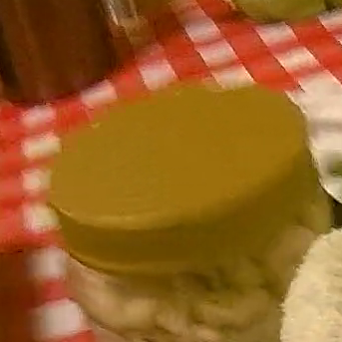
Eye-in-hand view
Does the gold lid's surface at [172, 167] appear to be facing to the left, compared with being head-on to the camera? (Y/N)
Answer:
Y
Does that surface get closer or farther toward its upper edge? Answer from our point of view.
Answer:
farther
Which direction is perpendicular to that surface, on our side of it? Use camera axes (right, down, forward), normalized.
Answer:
(-0.23, -0.83, -0.51)
